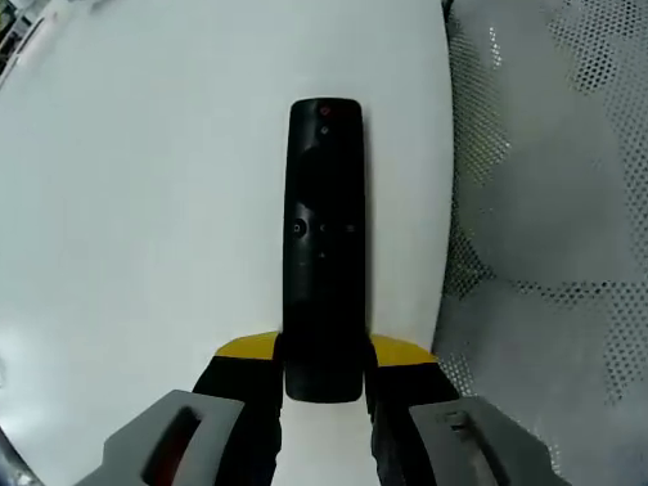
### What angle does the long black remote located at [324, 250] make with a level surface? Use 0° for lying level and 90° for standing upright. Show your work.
Ends: lower [322, 402]; upper [328, 98]
Axis, upper to lower (right, down, forward): (-0.02, 1.00, 0.05)
Up: (-0.06, -0.04, -1.00)
Result: 5 deg

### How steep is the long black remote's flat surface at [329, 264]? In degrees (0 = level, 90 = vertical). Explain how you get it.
Normal (right, down, forward): (-0.01, 0.05, -1.00)
Up: (-0.06, -0.04, -1.00)
Result: 6 deg

